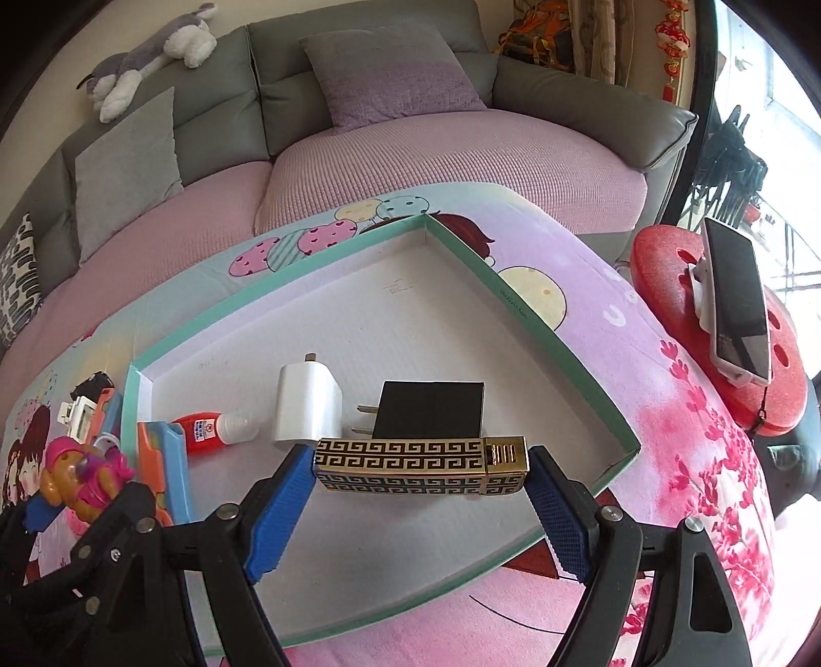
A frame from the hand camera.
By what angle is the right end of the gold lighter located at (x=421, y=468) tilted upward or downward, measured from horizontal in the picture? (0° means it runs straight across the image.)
Upward by 1°.

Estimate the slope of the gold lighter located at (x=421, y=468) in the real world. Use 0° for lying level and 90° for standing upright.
1°.

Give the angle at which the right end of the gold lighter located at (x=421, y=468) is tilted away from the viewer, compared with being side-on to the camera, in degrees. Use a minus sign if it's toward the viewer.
-7

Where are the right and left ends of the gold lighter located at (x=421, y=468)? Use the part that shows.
(x=528, y=463) and (x=313, y=466)

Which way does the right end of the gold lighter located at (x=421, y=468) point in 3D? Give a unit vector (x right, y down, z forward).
x=0.99, y=-0.06, z=-0.12

